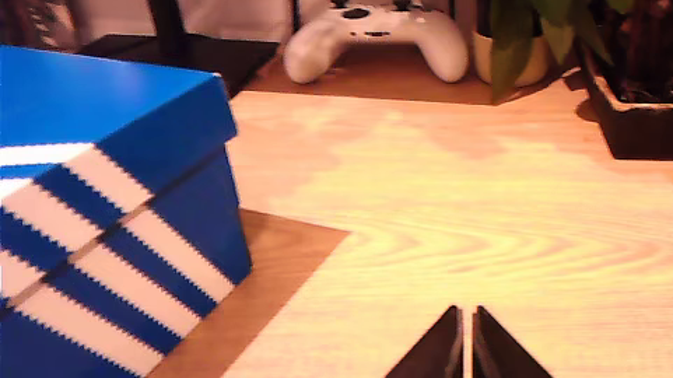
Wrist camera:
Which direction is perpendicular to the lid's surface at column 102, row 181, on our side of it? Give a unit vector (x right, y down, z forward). [0.86, 0.16, -0.48]
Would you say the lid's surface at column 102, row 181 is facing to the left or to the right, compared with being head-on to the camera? to the right
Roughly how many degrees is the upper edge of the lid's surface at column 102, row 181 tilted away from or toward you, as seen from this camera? 12° toward me
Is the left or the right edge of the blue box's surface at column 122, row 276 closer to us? the left edge
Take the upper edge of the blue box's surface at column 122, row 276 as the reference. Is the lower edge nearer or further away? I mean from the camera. further away
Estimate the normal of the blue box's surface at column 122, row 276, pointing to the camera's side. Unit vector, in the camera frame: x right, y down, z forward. [0.87, 0.22, -0.43]
